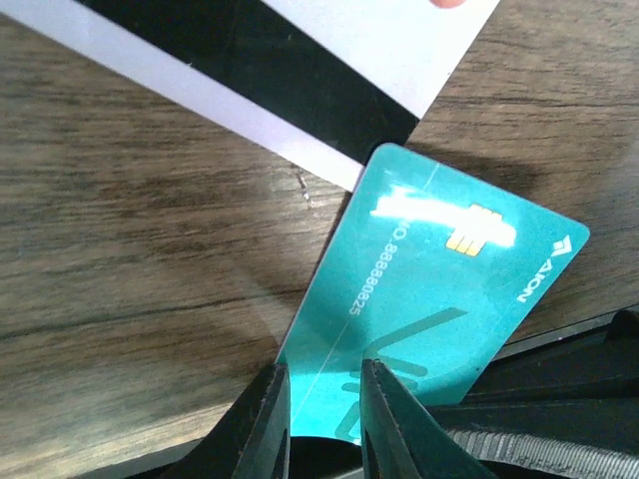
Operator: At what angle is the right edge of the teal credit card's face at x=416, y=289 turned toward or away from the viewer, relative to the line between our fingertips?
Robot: 6 degrees away
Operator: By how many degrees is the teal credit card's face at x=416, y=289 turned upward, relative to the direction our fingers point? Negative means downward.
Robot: -5
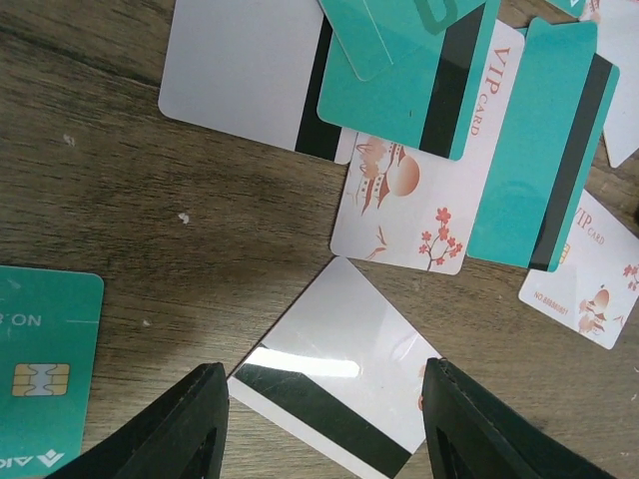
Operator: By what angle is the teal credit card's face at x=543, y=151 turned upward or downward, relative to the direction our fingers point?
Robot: 11 degrees up
